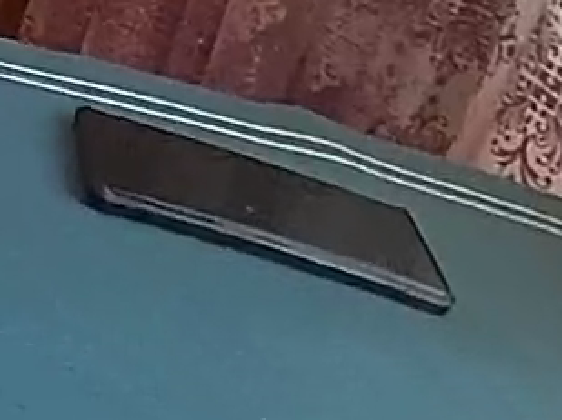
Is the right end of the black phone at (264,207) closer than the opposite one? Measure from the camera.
Nope.
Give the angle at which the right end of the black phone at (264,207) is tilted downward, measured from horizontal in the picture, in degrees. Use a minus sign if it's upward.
19
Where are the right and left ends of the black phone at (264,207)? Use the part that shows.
(459,278) and (66,145)
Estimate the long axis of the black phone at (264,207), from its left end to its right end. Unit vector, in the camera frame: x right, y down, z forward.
[0.89, 0.28, 0.35]
